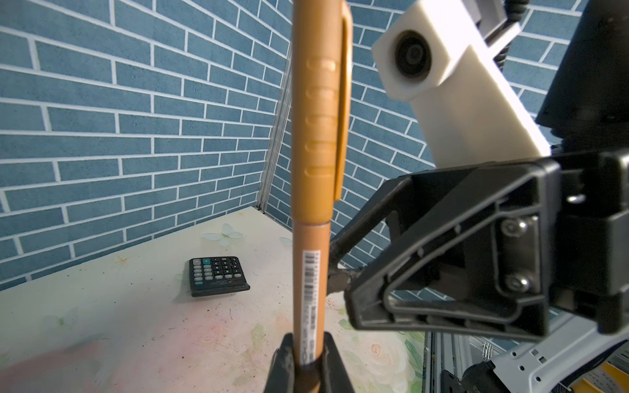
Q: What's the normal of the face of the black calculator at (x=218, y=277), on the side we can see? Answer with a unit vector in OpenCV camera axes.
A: (0.26, -0.93, -0.26)
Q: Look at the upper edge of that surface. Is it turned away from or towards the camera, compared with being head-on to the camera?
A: Away.
